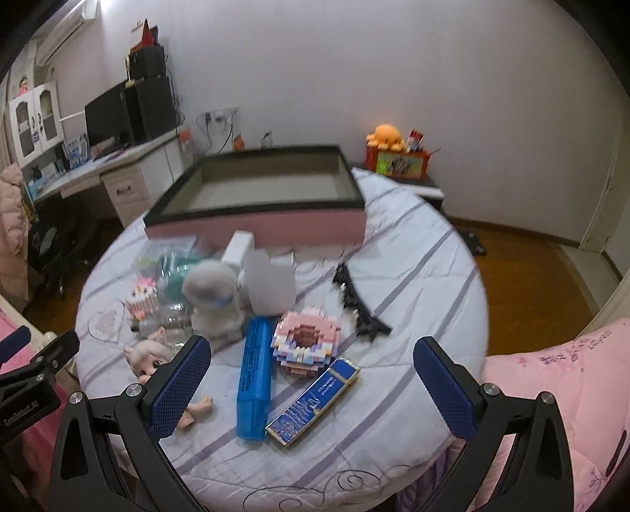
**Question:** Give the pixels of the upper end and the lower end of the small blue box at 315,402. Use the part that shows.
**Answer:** 352,362 and 275,439

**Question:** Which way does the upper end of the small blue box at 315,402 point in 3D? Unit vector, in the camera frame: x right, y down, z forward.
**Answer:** [0.67, -0.51, 0.54]

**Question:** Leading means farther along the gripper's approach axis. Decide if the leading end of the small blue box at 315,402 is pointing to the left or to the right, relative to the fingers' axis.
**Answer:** right

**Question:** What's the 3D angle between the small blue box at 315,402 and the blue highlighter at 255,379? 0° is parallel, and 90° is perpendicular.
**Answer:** 44 degrees

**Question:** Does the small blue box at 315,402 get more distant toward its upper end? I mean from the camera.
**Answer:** yes

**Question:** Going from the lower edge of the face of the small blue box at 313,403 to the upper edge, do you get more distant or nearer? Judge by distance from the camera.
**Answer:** more distant

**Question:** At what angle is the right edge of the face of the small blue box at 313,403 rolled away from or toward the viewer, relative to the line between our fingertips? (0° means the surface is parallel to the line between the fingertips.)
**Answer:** 0 degrees

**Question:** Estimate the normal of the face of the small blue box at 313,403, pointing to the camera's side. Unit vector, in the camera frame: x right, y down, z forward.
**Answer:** [0.02, -0.72, -0.70]

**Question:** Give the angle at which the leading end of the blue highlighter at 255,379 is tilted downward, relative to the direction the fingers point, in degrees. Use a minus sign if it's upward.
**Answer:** -28

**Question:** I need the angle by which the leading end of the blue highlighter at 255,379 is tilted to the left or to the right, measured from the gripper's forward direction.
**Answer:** 1 degree left

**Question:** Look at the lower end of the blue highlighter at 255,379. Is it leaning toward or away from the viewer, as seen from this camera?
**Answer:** toward

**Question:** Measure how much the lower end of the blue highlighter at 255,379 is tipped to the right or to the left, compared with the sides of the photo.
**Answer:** 5 degrees left

